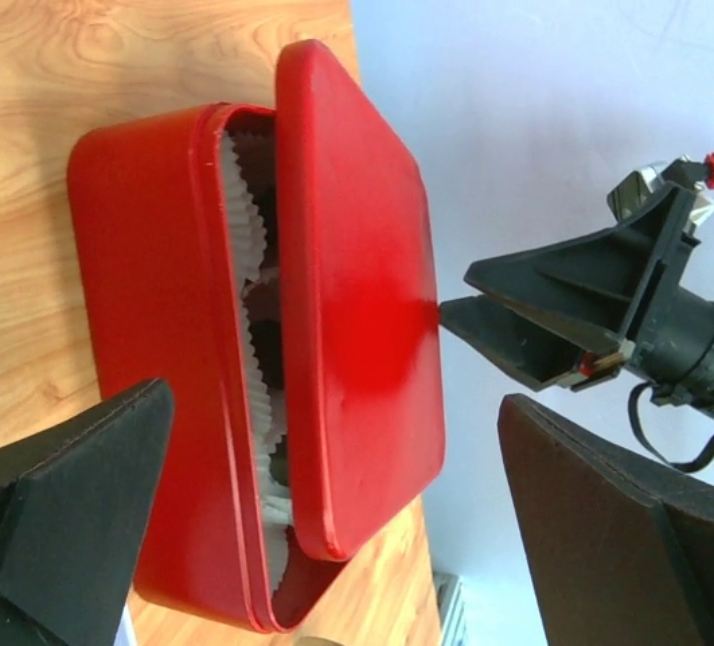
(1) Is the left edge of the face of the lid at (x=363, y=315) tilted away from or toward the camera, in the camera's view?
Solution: toward the camera
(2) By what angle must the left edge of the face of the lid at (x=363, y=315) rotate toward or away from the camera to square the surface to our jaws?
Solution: turn it away from the camera by 68 degrees
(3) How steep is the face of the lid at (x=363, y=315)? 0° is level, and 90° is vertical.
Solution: 5 degrees
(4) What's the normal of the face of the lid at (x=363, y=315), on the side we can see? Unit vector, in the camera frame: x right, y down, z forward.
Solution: [0.94, -0.07, -0.34]
